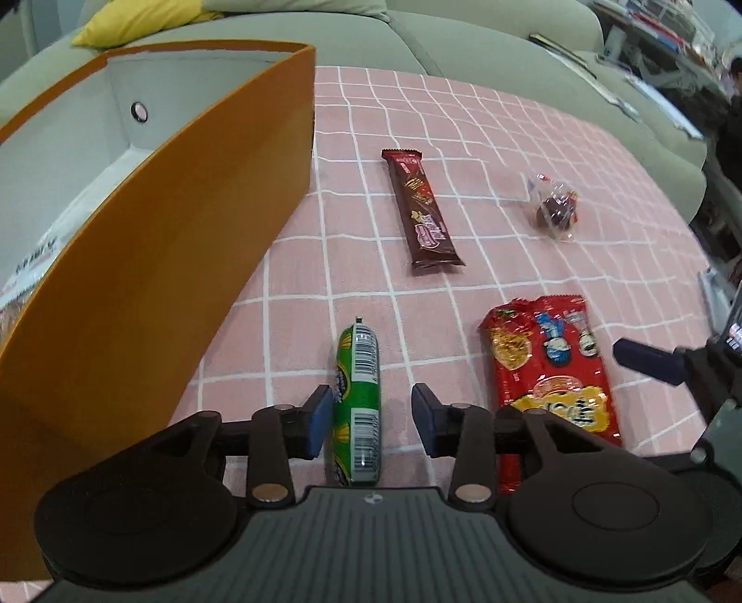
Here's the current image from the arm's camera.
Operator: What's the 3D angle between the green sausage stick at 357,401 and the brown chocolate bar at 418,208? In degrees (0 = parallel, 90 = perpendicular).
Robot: 8°
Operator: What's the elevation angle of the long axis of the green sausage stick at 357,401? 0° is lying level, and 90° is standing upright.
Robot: 4°
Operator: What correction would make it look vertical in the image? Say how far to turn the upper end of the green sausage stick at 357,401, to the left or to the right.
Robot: 0°
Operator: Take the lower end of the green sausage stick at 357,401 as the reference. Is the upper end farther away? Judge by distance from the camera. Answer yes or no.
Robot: Yes
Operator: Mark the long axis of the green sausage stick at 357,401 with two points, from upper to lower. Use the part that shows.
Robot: 357,316 and 357,486
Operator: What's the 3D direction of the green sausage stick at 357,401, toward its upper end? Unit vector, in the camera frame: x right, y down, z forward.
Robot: [-0.02, -0.82, 0.58]
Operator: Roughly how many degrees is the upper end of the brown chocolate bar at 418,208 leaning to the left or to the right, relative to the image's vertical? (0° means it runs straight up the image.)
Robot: Left by 17°
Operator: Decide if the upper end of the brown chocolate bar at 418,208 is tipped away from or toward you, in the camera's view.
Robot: Away
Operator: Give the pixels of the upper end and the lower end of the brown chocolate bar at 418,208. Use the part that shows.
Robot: 398,144 and 437,273
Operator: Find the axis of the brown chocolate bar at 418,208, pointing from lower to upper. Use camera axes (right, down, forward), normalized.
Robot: [-0.13, -0.86, 0.49]
